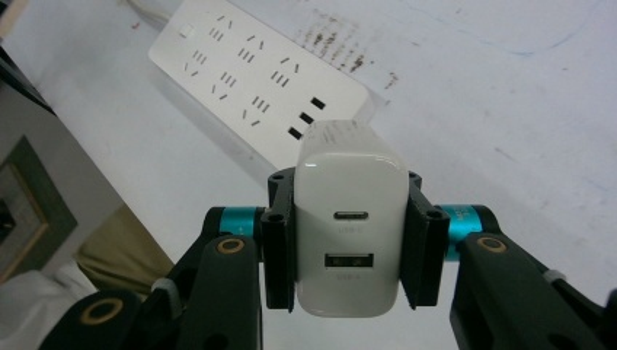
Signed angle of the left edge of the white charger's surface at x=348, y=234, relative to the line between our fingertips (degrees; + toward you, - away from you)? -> -1
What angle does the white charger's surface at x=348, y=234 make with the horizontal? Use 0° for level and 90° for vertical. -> 33°.
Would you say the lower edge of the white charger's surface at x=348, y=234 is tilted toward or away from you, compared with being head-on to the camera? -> Away.
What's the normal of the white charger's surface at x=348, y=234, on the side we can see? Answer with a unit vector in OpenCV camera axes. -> (-0.02, 0.29, -0.96)
